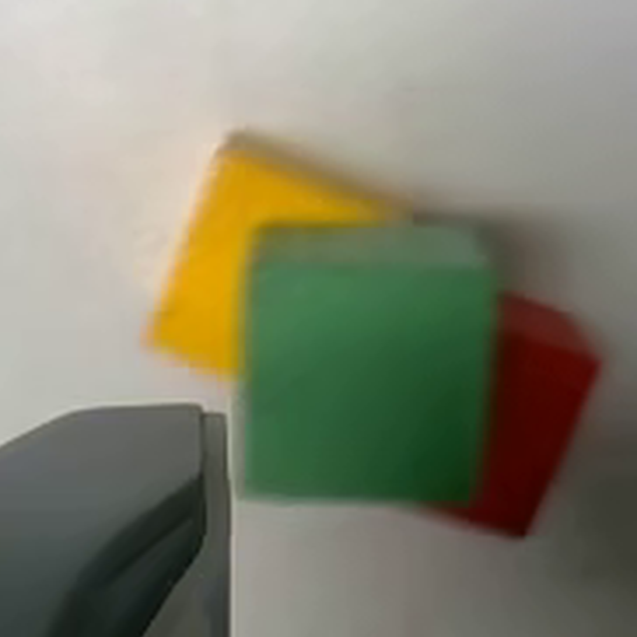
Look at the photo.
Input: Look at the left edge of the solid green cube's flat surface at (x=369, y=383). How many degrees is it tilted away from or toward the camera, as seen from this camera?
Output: 2 deg toward.
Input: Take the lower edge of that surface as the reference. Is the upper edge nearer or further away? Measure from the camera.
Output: Nearer.
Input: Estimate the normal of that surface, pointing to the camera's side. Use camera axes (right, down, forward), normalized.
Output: (0.00, 0.19, -0.98)
